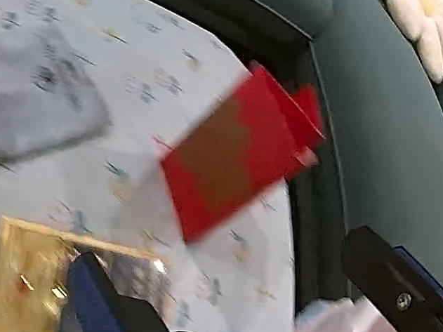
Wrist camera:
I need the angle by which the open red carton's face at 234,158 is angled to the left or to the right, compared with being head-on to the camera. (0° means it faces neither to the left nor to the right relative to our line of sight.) to the left by 39 degrees
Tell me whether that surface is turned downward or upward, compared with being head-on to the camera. downward
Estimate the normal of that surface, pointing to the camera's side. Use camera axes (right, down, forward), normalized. (-0.65, 0.13, -0.75)
